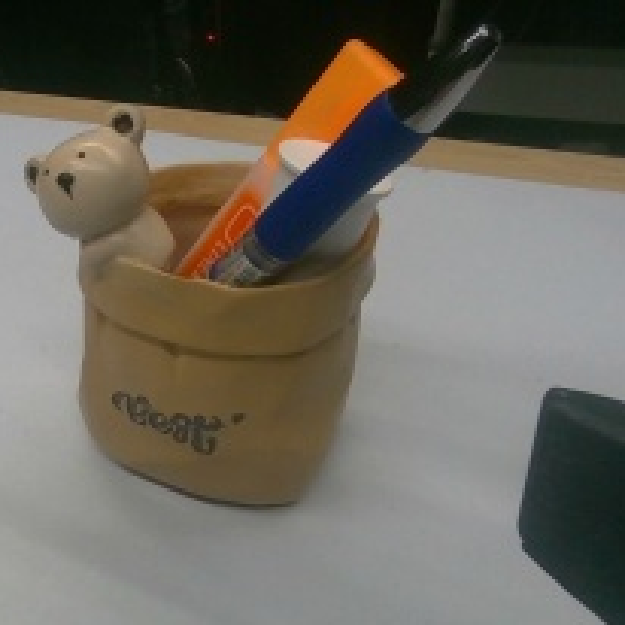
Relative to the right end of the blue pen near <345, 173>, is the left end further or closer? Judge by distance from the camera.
Further.
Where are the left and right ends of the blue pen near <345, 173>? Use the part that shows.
<223, 290> and <494, 30>
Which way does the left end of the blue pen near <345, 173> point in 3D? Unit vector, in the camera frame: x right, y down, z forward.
[-0.62, 0.48, 0.62]
